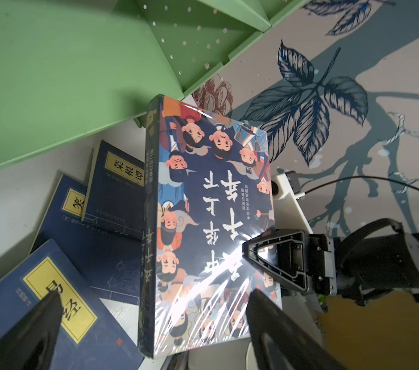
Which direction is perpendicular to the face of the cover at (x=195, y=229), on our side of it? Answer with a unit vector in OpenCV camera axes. [0.64, -0.21, -0.73]
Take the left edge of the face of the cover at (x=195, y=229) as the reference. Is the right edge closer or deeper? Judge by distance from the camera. Deeper.
